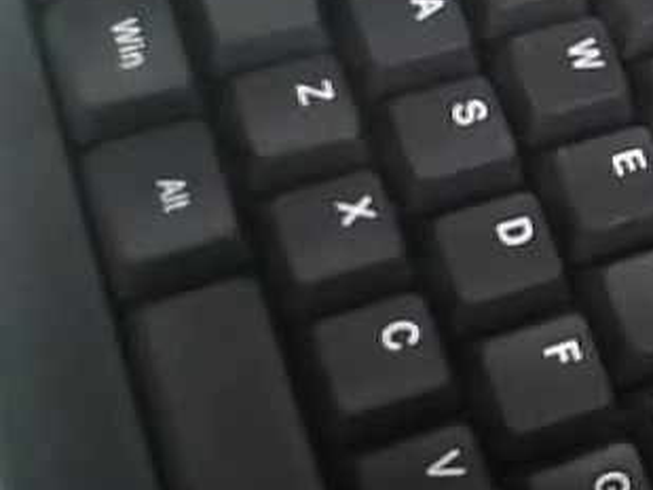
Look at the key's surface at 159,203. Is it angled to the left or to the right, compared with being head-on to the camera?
Left
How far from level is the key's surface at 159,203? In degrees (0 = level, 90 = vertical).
4°
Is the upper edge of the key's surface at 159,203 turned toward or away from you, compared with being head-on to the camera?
Away
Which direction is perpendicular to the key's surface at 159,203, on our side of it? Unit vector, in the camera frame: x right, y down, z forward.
[-0.23, -0.40, -0.89]
